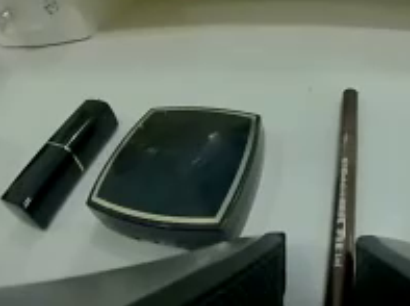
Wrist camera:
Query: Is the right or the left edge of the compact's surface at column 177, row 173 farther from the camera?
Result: the left edge
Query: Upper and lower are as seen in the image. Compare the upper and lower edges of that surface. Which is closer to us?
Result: the lower edge
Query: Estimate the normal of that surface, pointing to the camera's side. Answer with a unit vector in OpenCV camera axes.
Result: (-0.26, -0.65, -0.71)
